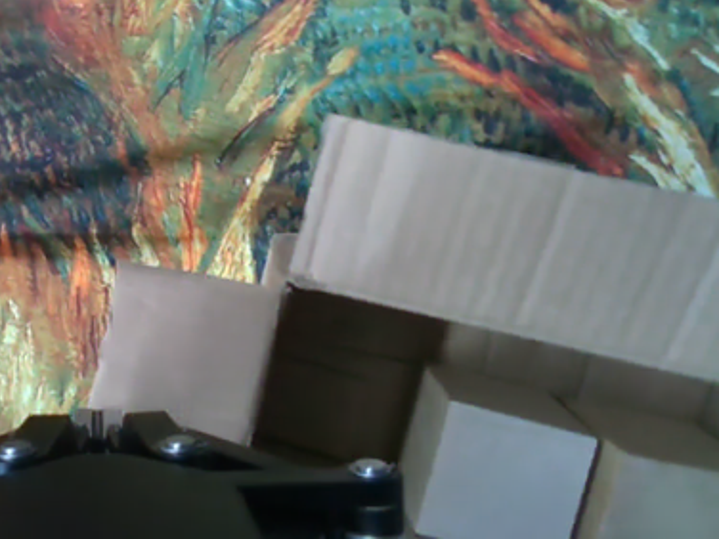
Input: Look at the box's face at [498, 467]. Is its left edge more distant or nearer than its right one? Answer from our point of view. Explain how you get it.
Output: Normal (right, down, forward): (0.15, 0.16, -0.98)
Result: Nearer
